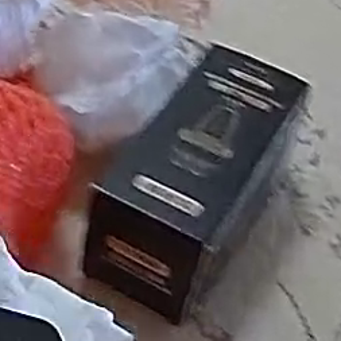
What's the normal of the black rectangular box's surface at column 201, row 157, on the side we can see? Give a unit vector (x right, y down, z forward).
[0.15, -0.69, -0.71]
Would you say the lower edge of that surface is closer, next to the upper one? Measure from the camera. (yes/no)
yes
